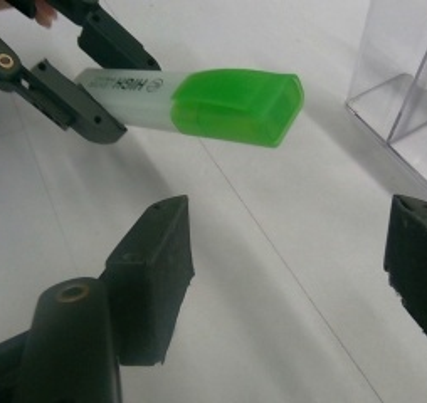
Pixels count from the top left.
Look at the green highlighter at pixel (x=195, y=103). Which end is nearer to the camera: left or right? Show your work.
Ends: right (x=301, y=115); left (x=78, y=90)
Axis, left to right (right, down, forward): [0.73, 0.23, -0.64]
Result: Right.
